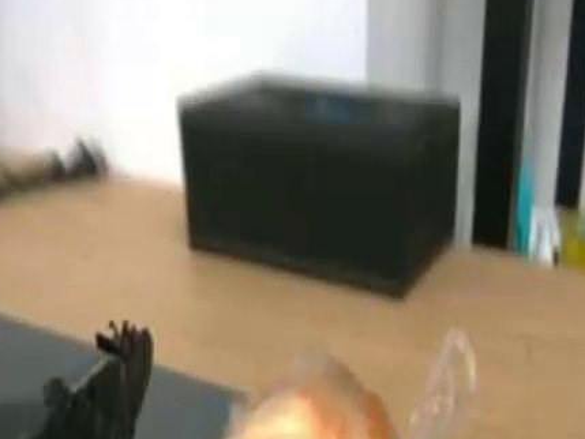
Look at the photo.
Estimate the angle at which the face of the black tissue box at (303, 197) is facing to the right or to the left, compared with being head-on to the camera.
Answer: Left by 32 deg.
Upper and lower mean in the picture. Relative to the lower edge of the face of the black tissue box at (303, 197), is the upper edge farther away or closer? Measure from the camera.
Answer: Closer.
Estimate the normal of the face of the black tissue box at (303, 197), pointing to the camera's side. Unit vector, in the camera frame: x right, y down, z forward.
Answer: (-0.53, 0.26, -0.81)
